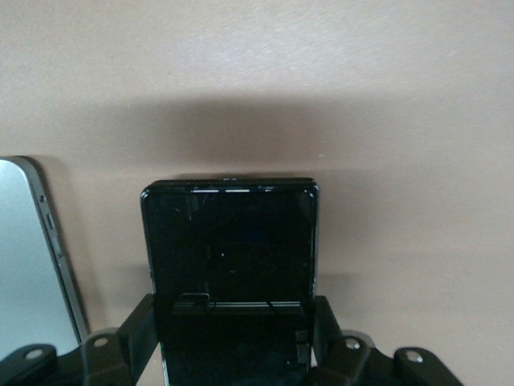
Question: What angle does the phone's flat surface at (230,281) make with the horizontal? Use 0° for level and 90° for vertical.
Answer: 5°

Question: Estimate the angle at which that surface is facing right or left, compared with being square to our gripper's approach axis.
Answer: 0°

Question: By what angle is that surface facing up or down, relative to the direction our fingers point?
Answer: down by 7°

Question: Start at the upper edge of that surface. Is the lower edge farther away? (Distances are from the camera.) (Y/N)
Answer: Y

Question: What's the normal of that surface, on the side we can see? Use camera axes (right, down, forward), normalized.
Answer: (0.00, 0.23, -0.97)

